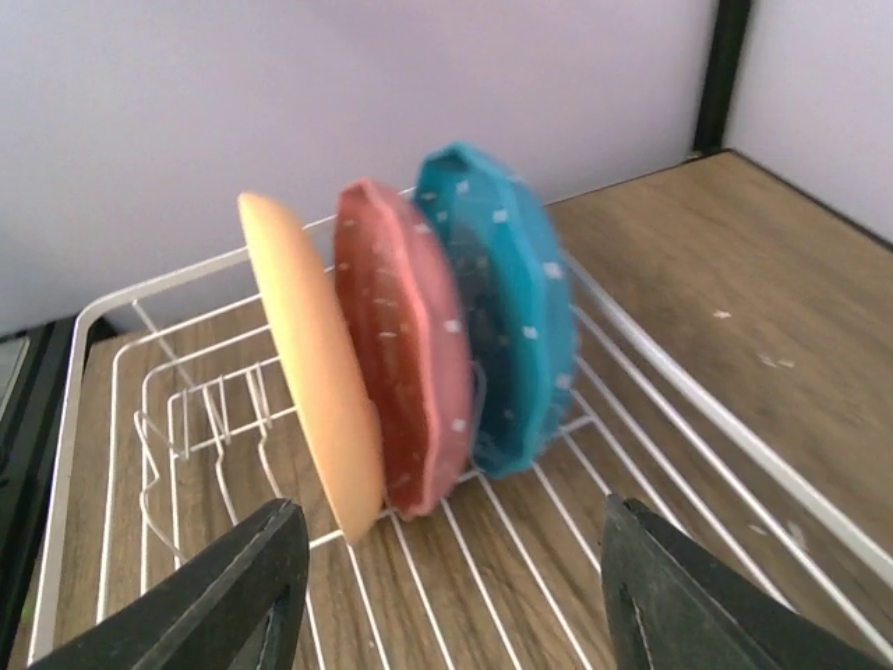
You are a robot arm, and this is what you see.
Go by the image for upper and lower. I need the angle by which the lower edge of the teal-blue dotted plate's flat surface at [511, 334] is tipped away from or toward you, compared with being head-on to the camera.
Away by 6 degrees.
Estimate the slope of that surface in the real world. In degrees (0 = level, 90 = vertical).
71 degrees.
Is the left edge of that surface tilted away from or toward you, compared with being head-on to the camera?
Away.
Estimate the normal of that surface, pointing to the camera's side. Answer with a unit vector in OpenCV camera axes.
x=-0.95, y=0.05, z=-0.30
